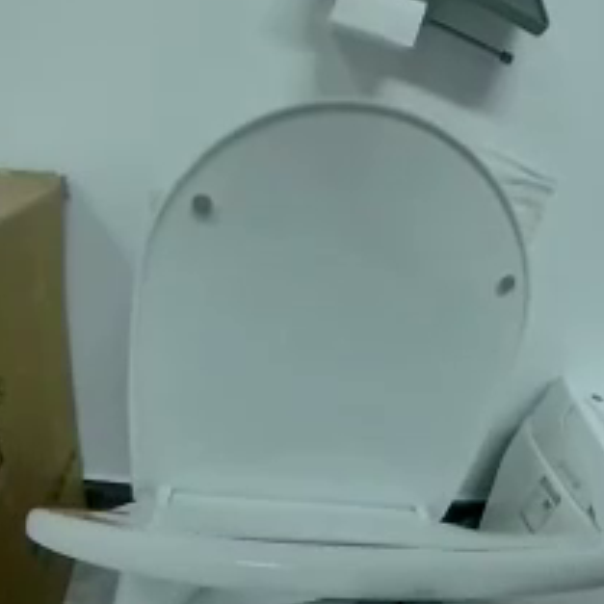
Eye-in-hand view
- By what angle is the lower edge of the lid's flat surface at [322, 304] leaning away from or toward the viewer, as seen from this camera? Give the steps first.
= Normal (right, down, forward): [0.06, 0.30, -0.95]
Result: away by 18 degrees
